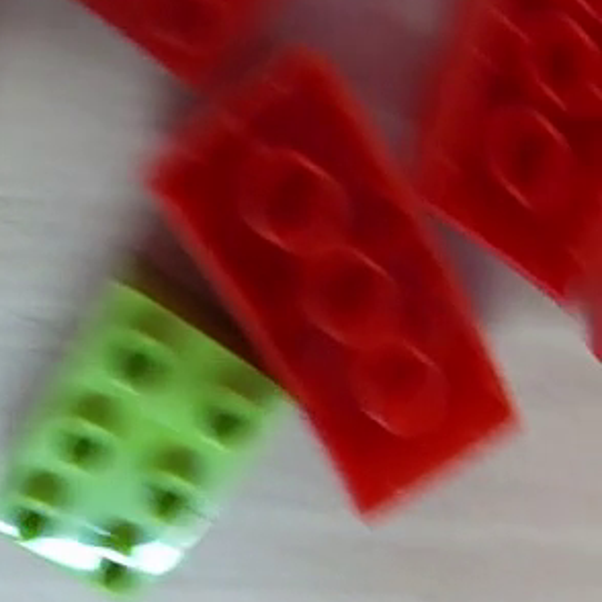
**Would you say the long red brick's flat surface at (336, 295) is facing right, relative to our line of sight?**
Yep.

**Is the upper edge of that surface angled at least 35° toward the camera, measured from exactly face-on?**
Nope.

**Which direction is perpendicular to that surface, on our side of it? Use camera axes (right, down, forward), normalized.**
(0.10, 0.28, -0.95)

